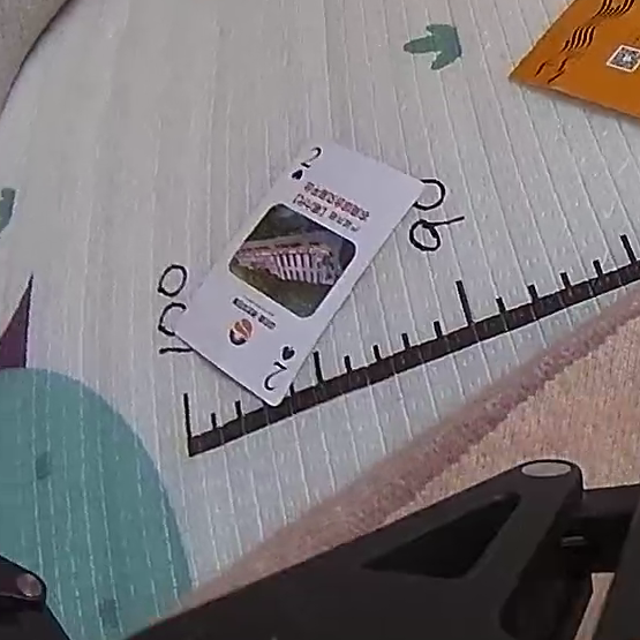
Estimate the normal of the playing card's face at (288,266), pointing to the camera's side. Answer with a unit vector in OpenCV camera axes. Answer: (-0.42, -0.50, -0.76)
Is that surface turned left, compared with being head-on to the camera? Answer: yep
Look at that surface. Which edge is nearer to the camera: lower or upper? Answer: the lower edge
